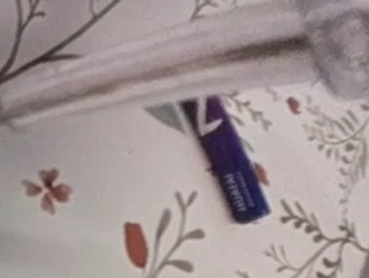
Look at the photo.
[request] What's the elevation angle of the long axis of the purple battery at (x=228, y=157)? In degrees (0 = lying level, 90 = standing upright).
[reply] 0°
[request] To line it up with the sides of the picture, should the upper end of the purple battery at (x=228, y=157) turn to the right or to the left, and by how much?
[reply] turn it 24° to the right
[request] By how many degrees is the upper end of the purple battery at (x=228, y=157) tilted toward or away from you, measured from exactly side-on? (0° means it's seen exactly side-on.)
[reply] 1° away from me
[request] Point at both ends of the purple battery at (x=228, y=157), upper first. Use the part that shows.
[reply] (x=198, y=95) and (x=254, y=221)
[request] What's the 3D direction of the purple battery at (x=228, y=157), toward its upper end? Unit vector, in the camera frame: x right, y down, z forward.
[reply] [-0.42, -0.90, 0.07]
